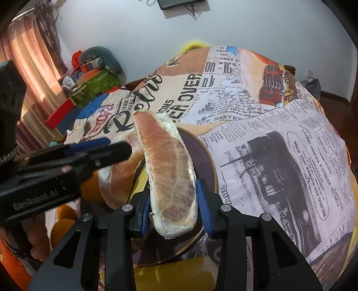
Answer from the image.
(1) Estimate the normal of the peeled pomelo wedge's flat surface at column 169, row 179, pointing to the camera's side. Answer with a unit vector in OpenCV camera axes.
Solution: x=0.29, y=-0.60, z=-0.74
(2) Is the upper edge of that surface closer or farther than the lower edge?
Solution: farther
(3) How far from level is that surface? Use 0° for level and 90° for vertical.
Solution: 31 deg
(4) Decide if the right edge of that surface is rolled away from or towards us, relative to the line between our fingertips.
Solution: away
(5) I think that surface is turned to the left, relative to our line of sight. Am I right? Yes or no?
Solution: no
